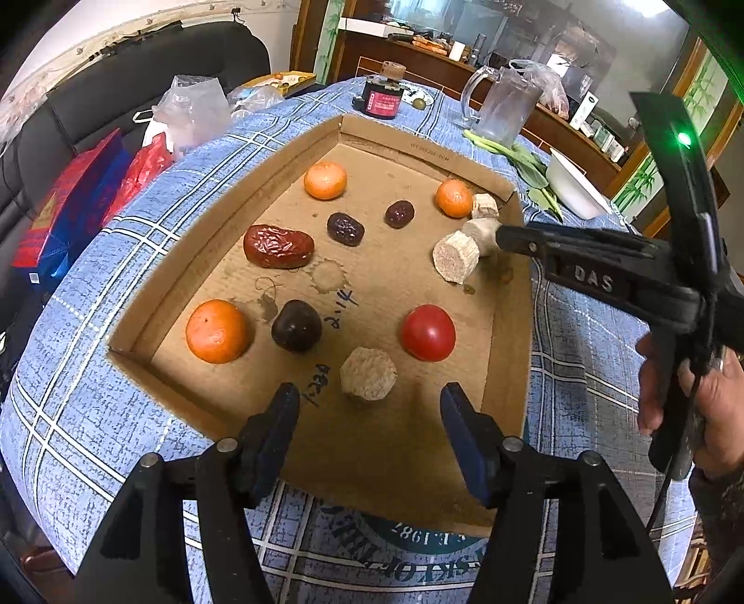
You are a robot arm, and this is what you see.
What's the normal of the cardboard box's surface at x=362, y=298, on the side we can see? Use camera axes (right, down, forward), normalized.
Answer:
[0.23, -0.52, -0.82]
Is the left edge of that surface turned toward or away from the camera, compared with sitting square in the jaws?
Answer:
toward
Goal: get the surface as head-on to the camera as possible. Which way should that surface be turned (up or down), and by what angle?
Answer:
turn it down by 33 degrees
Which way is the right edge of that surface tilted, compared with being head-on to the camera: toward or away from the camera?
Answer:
away
